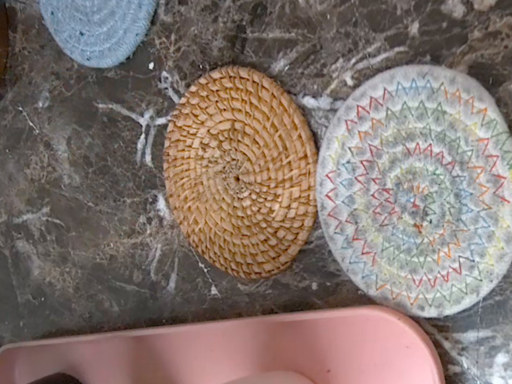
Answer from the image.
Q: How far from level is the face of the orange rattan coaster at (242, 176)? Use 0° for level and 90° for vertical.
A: 0°
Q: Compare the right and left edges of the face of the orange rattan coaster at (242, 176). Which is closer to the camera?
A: the right edge
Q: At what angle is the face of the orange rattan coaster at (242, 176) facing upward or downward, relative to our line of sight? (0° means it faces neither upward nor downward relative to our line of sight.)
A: 6° downward
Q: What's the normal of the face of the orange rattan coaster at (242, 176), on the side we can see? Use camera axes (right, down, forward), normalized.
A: (-0.68, 0.10, -0.73)
